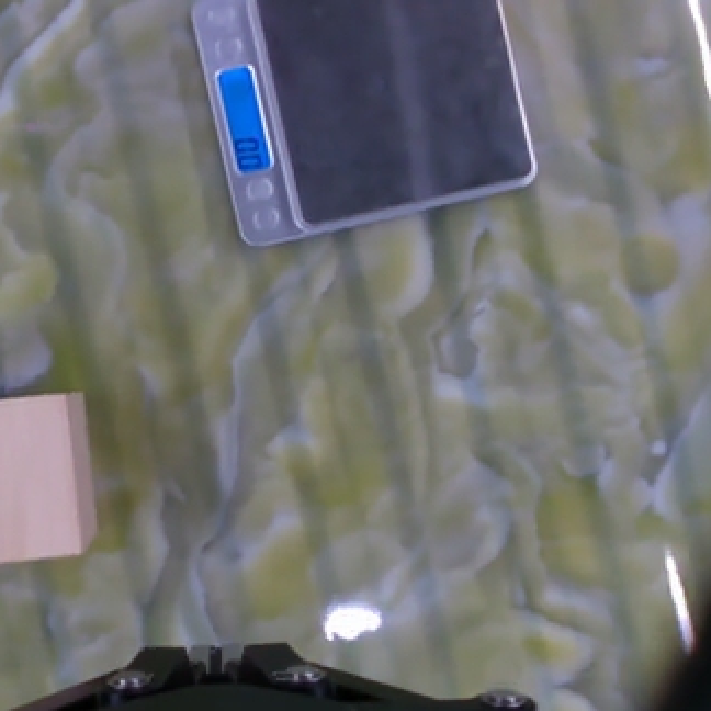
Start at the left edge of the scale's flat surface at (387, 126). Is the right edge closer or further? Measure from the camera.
Further.

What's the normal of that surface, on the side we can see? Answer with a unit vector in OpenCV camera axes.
x=0.14, y=-0.04, z=-0.99

